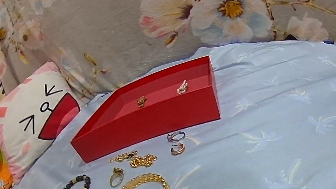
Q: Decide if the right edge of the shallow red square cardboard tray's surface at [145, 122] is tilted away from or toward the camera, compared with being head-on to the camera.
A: toward
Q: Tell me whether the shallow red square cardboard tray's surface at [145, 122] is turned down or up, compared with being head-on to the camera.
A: down
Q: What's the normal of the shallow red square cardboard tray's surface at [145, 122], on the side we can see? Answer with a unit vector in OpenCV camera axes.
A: (-0.13, 0.36, -0.92)
